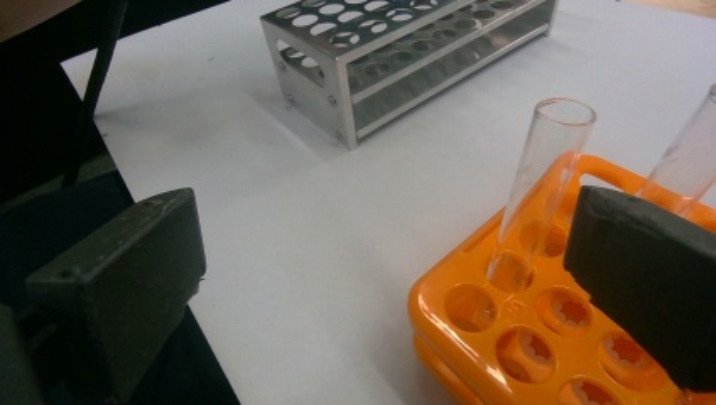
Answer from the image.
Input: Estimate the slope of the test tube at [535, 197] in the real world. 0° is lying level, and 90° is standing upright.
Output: 84°
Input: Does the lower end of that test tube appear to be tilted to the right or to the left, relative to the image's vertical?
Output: Left
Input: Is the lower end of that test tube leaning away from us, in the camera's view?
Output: Yes
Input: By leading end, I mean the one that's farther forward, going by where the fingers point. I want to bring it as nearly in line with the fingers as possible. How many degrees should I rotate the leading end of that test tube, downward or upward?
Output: Turn it 65° up
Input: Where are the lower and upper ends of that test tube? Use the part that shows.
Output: [502, 289] and [569, 98]
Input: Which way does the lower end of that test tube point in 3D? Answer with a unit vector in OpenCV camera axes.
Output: [0.07, 0.73, 0.68]
